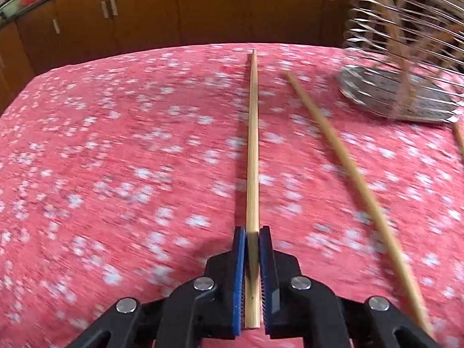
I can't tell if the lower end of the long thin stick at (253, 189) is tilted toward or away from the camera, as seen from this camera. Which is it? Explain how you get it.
Ends: lower (252, 328); upper (253, 50)
Axis, upper to lower (right, down, forward): x=-0.06, y=0.79, z=-0.61
Result: toward the camera

